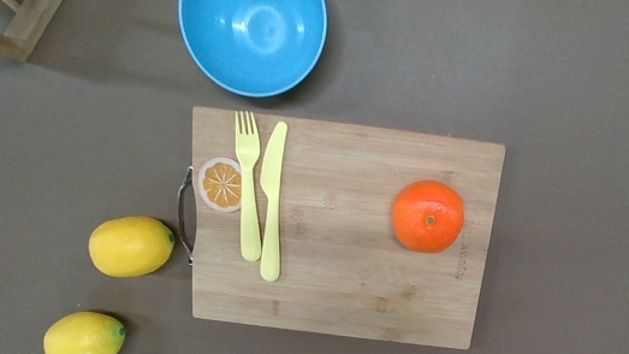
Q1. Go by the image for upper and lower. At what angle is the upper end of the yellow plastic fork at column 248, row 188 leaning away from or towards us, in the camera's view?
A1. 6 degrees towards us.

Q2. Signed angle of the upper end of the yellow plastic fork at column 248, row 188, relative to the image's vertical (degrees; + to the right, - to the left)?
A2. -2

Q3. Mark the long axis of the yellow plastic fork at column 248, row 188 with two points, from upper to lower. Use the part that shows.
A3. column 245, row 111 and column 251, row 260

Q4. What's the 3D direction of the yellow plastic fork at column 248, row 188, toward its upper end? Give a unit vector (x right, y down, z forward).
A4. x=0.01, y=-1.00, z=-0.08

